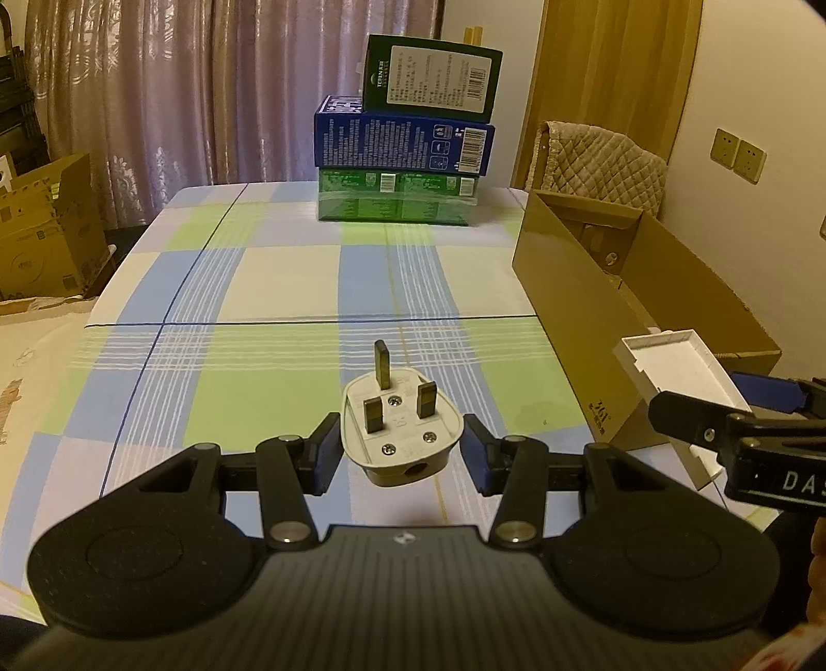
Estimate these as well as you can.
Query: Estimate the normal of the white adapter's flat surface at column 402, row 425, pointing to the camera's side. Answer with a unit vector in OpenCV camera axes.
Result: (0.05, -0.76, -0.65)
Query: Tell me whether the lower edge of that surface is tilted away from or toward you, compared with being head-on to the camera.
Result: toward me
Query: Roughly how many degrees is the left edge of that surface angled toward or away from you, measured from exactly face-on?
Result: toward me by 2 degrees
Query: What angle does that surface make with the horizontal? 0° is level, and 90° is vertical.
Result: 4 degrees
